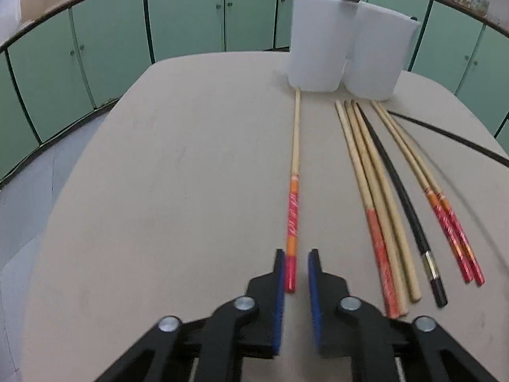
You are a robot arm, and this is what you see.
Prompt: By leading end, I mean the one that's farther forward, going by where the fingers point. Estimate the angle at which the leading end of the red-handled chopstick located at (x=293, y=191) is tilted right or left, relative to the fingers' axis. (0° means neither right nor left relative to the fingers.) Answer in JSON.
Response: {"direction": "right", "degrees": 2}

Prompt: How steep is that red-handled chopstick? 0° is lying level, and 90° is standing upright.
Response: 1 deg

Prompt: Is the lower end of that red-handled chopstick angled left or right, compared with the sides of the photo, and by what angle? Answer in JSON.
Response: {"direction": "left", "degrees": 2}

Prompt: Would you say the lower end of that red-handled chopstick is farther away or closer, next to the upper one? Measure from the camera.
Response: Closer

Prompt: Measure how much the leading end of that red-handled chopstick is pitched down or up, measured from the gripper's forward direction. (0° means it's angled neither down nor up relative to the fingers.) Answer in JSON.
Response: {"direction": "up", "degrees": 35}

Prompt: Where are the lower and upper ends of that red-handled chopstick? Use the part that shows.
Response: (x=289, y=293) and (x=298, y=88)

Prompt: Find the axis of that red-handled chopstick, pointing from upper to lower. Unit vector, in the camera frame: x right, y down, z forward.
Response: x=-0.13, y=0.75, z=-0.64

